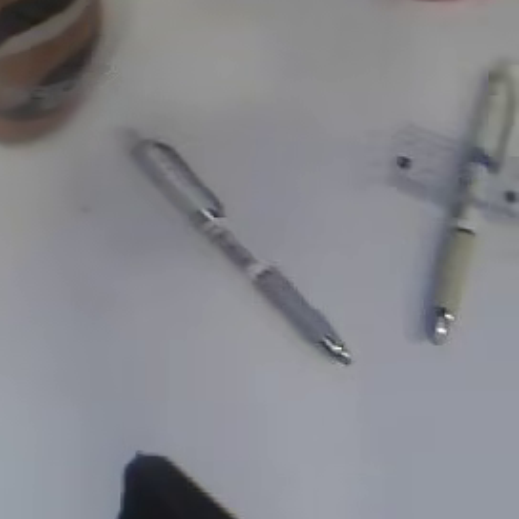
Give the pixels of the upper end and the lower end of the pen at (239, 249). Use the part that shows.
(139, 141) and (346, 364)
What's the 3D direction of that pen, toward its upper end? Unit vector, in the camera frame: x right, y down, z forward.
x=-0.65, y=-0.76, z=0.00
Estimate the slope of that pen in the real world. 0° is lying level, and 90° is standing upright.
1°
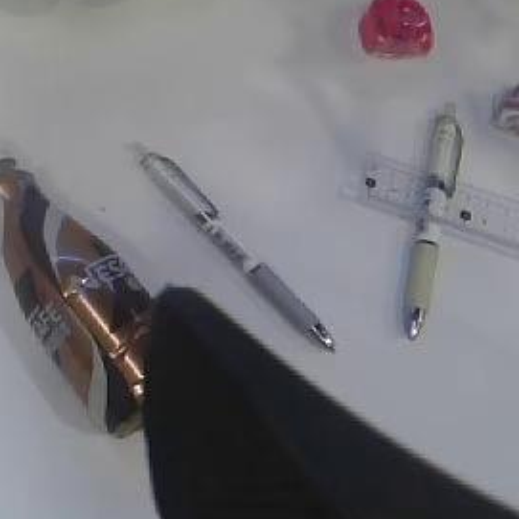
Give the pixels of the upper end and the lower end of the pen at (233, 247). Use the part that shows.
(144, 152) and (331, 351)
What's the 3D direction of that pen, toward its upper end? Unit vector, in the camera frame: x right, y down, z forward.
x=-0.66, y=-0.75, z=0.10
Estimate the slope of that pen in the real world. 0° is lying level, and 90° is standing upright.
0°
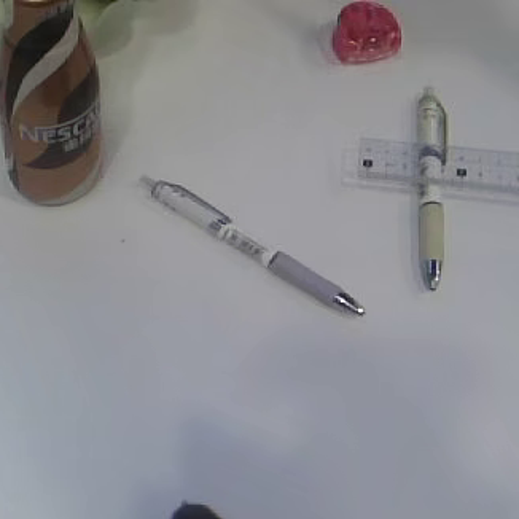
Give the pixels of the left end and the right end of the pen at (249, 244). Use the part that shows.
(143, 175) and (362, 316)
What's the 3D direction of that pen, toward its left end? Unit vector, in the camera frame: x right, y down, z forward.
x=-0.79, y=-0.55, z=0.26
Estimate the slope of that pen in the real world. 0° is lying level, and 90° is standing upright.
1°
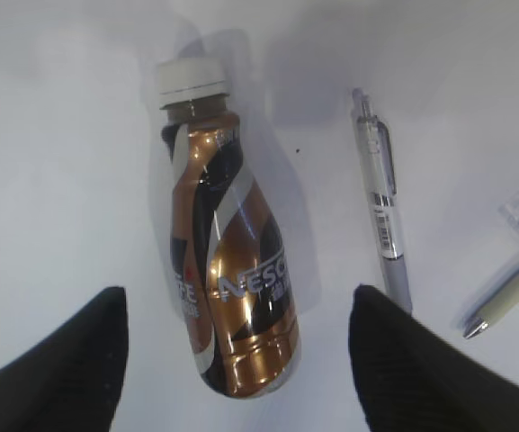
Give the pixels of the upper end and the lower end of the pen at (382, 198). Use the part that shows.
(364, 87) and (402, 313)
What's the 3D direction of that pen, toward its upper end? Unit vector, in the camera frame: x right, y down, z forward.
x=-0.23, y=-0.91, z=-0.33
